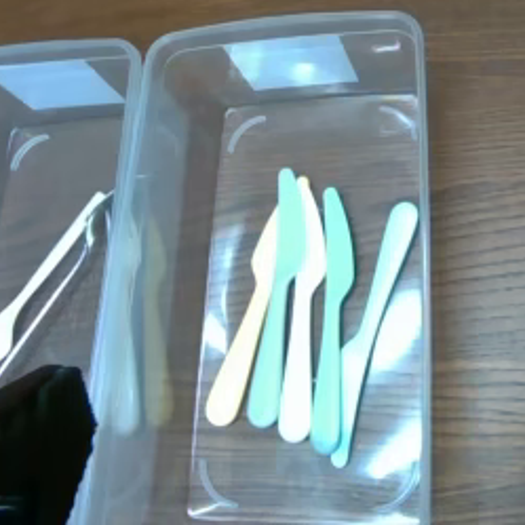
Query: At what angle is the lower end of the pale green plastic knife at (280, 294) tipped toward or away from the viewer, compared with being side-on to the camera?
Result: Toward by 6°
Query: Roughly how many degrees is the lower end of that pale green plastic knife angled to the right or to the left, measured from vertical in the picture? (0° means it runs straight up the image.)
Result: Left by 9°
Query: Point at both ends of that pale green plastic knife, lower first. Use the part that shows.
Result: (260, 427) and (299, 170)
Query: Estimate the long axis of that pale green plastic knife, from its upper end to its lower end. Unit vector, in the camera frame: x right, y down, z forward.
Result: [-0.15, 0.98, -0.15]
